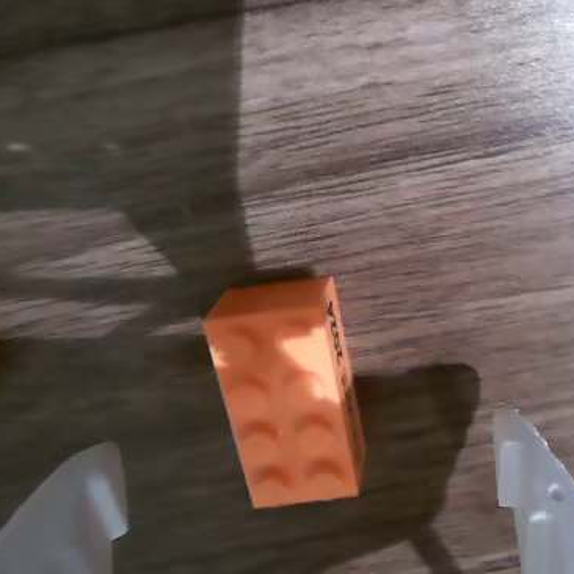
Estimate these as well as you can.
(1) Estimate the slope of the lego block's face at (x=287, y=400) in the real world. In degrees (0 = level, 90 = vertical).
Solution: 3°
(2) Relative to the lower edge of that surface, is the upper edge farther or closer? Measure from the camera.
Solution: closer
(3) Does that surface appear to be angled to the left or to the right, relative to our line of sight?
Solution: left
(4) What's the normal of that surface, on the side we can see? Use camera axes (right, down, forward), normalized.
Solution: [-0.18, 0.30, -0.94]
